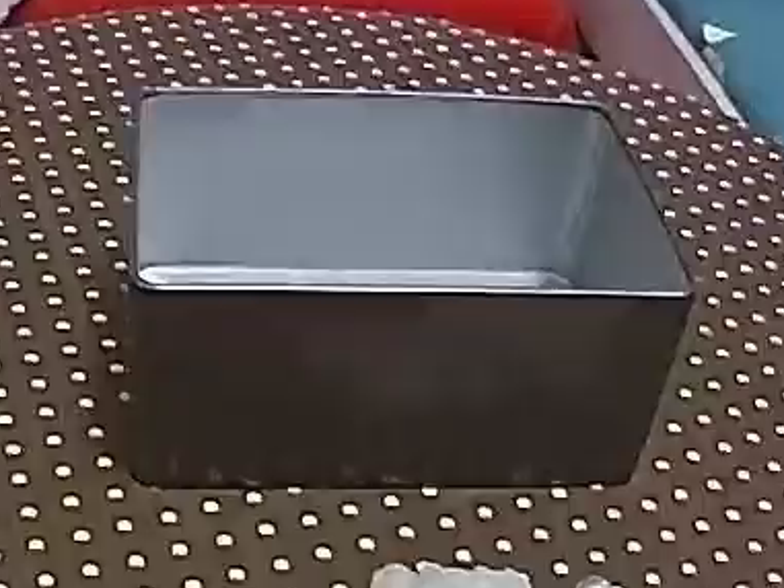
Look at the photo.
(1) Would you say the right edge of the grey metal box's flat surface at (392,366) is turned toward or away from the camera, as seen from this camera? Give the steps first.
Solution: Normal (right, down, forward): [0.14, 0.63, -0.77]
Result: Away.
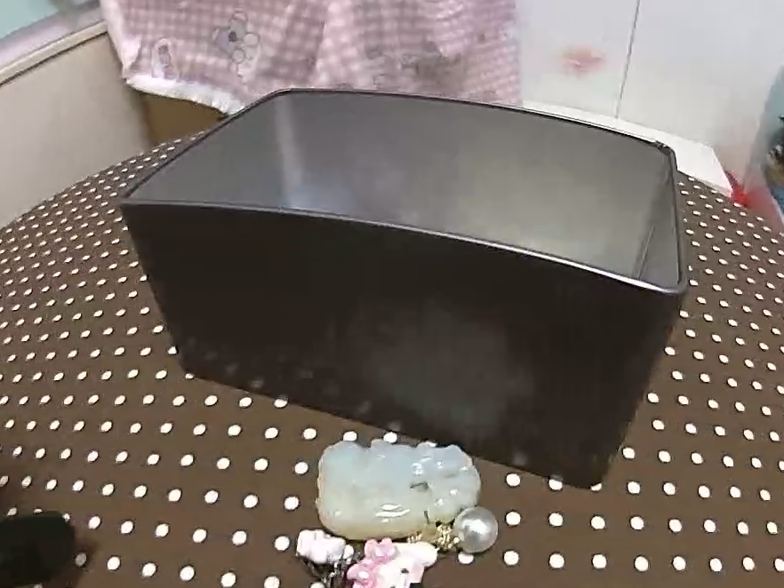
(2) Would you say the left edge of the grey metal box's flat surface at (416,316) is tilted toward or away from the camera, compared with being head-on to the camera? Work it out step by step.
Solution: Normal (right, down, forward): [-0.36, 0.58, -0.73]
Result: Away.
